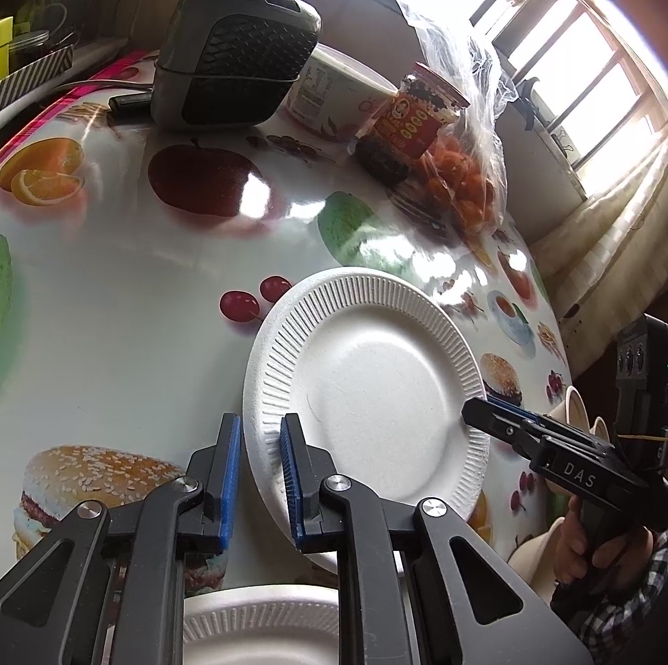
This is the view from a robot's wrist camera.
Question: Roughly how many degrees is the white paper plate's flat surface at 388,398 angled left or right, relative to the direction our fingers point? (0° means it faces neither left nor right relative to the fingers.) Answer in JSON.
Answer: {"direction": "right", "degrees": 21}

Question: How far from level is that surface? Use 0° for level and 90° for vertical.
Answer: 2 degrees

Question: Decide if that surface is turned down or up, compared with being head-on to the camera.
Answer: Up

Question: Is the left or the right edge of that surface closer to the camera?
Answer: The left edge

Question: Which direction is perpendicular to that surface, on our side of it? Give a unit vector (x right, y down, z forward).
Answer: x=0.51, y=-0.38, z=-0.77

